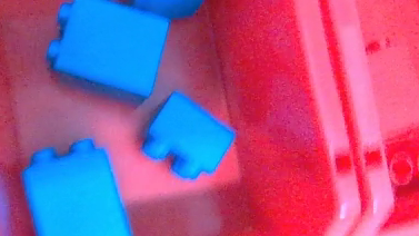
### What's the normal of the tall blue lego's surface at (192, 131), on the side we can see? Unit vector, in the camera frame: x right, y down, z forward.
(0.24, -0.13, -0.96)

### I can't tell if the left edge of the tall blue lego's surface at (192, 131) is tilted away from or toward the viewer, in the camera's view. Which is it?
toward the viewer

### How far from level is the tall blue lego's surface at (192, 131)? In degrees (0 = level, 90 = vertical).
4°

